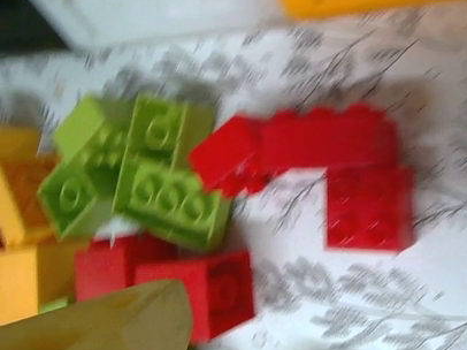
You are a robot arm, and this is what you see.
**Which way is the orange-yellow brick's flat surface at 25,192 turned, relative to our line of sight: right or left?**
Right

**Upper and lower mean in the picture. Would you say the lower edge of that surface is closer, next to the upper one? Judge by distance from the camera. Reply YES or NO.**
YES

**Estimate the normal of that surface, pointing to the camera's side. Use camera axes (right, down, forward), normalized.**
(0.50, -0.56, -0.66)

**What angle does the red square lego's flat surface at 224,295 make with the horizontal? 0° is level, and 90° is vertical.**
89°

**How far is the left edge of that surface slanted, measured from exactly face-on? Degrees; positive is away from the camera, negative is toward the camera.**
-51

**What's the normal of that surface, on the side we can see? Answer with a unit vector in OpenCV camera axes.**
(0.78, -0.11, -0.62)

